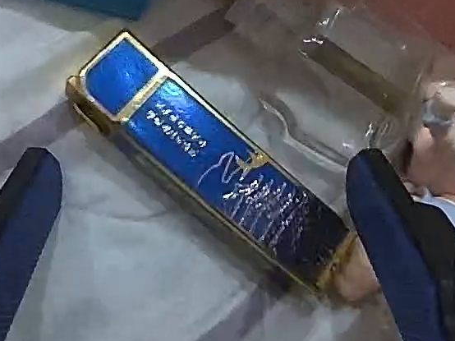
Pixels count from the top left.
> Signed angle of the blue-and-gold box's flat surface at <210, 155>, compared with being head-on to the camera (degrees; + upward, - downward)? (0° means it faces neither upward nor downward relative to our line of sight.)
10
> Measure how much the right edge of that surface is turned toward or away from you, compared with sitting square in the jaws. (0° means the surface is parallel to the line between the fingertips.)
16° away from me
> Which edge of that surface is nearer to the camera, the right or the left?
the left edge
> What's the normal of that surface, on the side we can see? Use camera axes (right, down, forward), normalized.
x=0.34, y=-0.14, z=-0.93
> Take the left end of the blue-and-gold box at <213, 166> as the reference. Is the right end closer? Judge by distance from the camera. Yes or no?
no
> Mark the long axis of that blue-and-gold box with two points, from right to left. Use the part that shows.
<339, 270> and <91, 55>
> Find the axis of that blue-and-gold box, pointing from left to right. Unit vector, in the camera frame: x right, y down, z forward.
x=0.74, y=0.65, z=0.17
